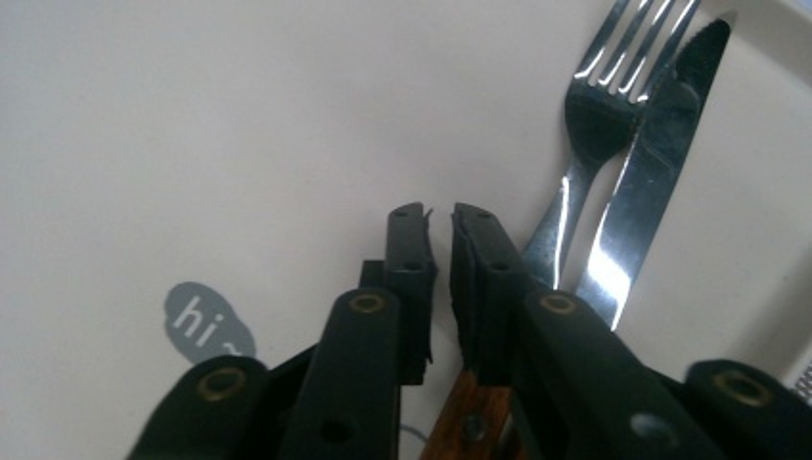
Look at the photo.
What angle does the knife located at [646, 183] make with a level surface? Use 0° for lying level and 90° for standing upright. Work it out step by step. Ends: upper [713, 19]; lower [590, 319]
Axis, lower to upper (right, down, forward): [0.45, -0.88, 0.16]
Up: [-0.04, -0.19, -0.98]
Result: 0°
